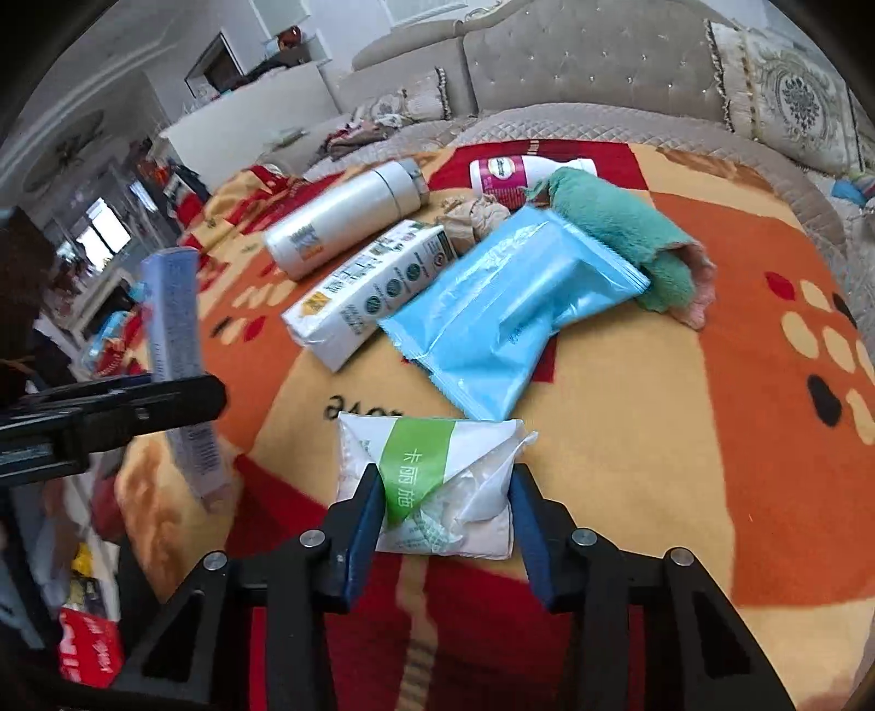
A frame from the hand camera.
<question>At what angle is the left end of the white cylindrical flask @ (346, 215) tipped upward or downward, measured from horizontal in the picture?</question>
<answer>30° down</answer>
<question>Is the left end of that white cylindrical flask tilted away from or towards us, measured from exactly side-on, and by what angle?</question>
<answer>7° towards</answer>
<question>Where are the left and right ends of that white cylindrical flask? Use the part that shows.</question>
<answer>(275, 262) and (423, 175)</answer>
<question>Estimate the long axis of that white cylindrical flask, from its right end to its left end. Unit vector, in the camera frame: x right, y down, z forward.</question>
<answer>x=-0.83, y=0.55, z=-0.12</answer>
